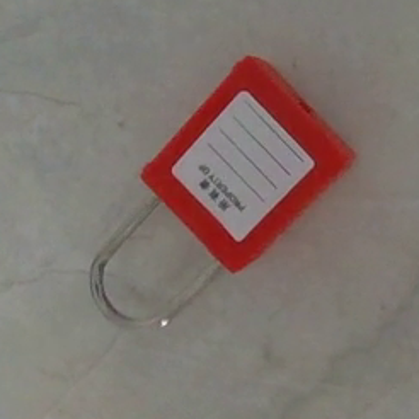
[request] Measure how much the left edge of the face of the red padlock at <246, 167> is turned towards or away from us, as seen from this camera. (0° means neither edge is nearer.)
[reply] away by 15°
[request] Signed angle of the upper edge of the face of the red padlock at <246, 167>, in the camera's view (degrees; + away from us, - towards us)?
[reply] -4
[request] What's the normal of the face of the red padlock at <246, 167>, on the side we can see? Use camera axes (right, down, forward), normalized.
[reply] (-0.32, 0.13, -0.94)
